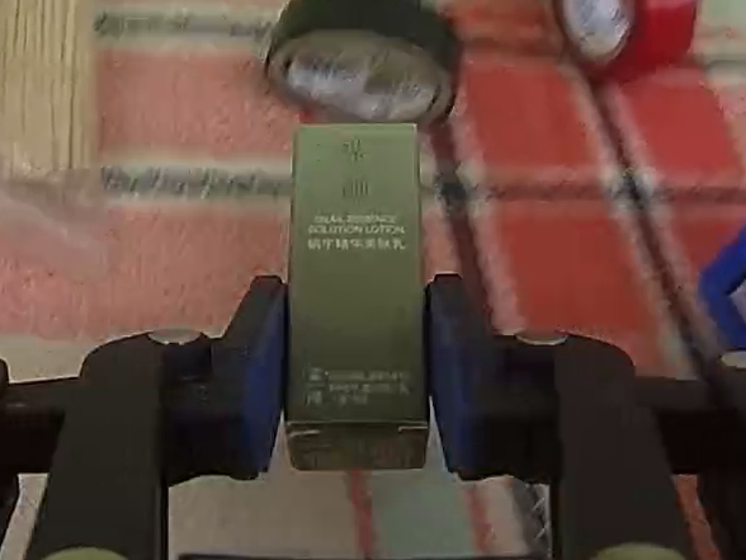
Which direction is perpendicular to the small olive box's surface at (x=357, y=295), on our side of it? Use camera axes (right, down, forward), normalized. [0.00, -0.41, -0.91]
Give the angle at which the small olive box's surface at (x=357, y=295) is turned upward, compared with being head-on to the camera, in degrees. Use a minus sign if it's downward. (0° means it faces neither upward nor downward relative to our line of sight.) 23
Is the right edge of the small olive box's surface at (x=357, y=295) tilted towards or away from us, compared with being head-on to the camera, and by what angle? 1 deg towards us
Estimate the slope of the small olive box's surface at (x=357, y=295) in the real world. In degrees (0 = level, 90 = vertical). 13 deg
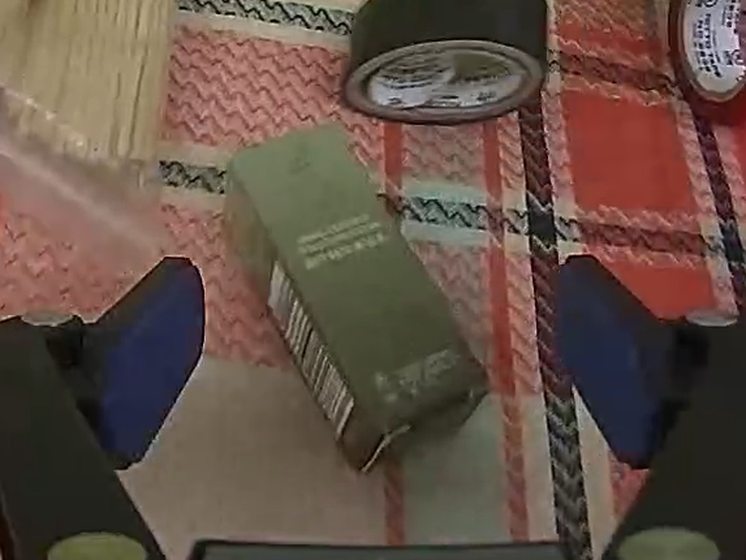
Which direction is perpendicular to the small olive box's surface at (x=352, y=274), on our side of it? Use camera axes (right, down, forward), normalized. [0.15, -0.48, -0.86]
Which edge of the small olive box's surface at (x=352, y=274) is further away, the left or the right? the right edge
